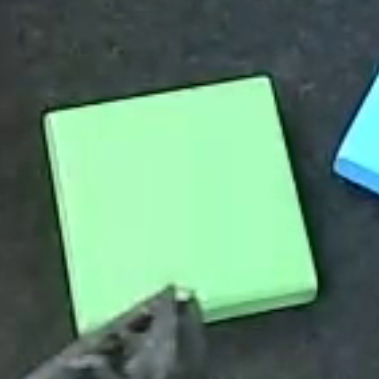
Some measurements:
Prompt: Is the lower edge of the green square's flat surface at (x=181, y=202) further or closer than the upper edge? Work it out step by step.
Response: Normal (right, down, forward): x=-0.02, y=-0.36, z=-0.93
Result: closer

